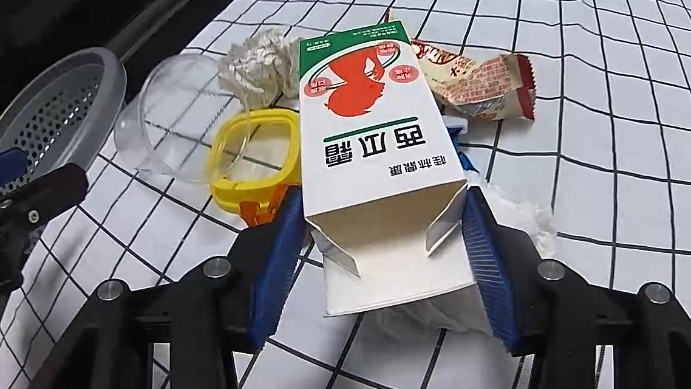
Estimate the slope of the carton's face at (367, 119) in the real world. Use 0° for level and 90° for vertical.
4°.

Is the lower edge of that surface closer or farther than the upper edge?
Closer.

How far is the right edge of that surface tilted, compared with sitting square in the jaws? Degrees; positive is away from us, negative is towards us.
-11

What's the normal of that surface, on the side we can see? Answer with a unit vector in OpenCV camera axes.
x=-0.26, y=-0.55, z=-0.80

